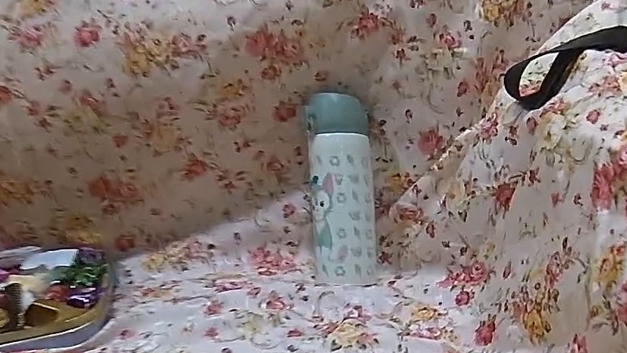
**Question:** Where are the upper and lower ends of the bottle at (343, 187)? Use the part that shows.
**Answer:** (335, 92) and (346, 283)

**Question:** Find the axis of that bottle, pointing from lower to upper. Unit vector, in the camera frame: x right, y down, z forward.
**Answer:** x=-0.03, y=-1.00, z=0.08

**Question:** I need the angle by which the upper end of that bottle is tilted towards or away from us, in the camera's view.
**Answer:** 4 degrees away

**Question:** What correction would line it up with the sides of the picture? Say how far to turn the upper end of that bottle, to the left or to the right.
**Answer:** turn it 3 degrees right

